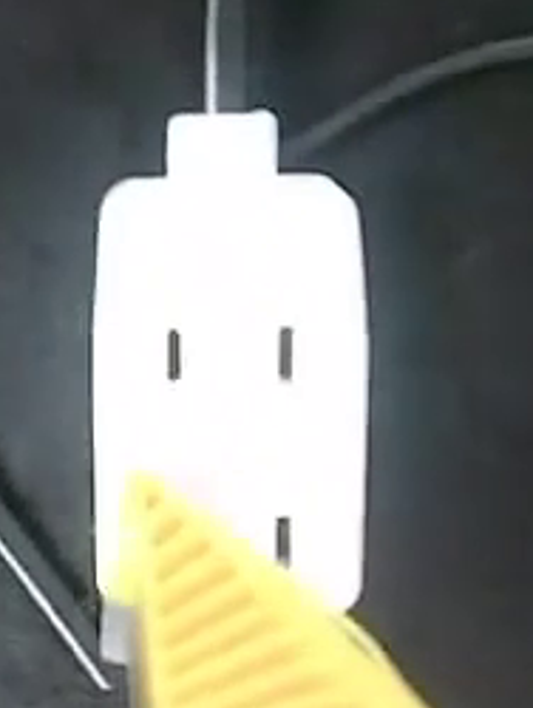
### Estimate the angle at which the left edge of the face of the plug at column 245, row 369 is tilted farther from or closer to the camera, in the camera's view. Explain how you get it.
Normal (right, down, forward): [0.09, 0.10, -0.99]
Result: Closer to the camera by 4°

